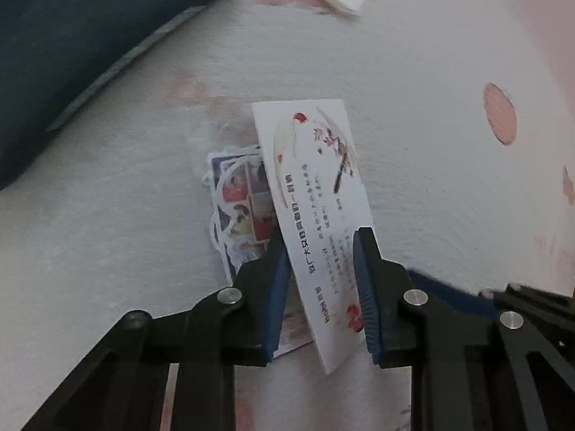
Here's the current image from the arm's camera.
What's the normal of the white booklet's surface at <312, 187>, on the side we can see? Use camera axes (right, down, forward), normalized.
x=0.61, y=-0.07, z=-0.79

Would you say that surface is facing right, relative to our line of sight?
yep

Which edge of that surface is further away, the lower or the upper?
upper

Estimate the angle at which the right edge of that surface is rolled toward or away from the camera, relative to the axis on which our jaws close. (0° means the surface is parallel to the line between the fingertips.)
away by 44 degrees

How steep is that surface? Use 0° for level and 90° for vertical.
14 degrees

